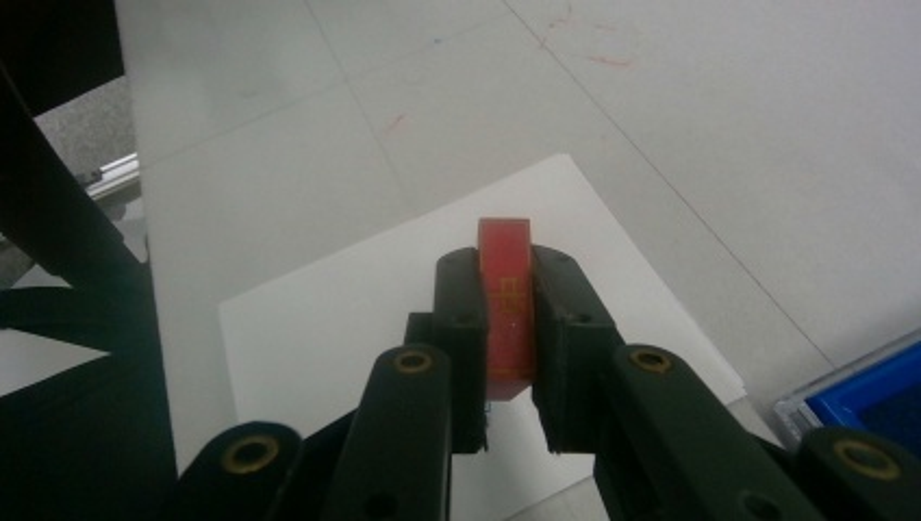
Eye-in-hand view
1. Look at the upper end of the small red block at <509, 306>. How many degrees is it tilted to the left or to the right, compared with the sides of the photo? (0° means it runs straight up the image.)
Left by 3 degrees
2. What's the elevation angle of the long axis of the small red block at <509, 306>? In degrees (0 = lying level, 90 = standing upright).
0 degrees
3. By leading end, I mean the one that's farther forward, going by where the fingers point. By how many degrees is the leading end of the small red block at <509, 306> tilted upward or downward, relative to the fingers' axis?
Up by 44 degrees
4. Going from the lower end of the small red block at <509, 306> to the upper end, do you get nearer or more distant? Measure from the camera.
More distant
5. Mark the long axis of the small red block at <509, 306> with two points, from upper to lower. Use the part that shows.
<504, 217> and <515, 398>
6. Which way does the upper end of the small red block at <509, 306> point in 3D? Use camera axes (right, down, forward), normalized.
(-0.01, -0.88, 0.48)
